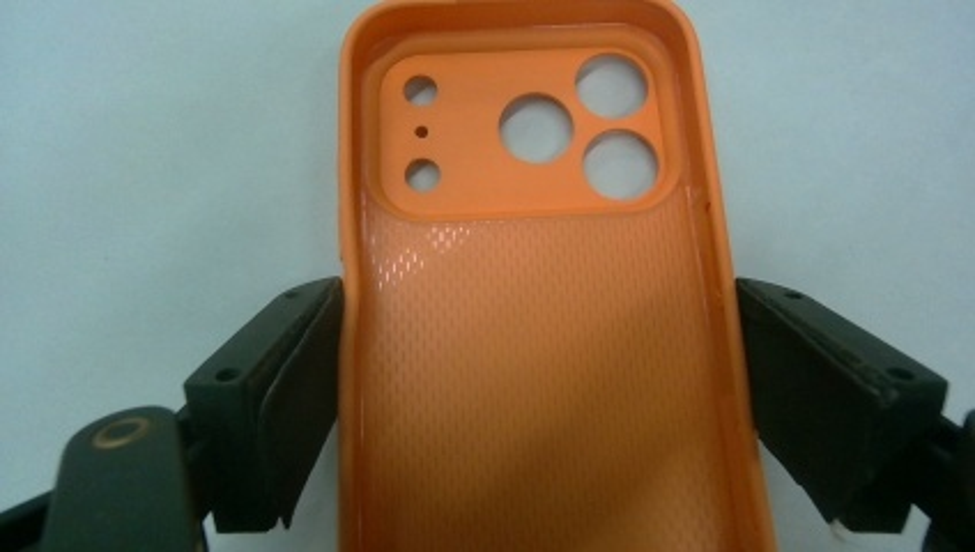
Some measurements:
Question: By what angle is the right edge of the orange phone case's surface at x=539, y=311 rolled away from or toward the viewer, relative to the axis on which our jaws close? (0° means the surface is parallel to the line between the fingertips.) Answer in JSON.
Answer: {"direction": "none", "degrees": 0}

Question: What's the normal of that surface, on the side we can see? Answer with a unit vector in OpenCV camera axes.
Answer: [0.00, -0.19, -0.98]

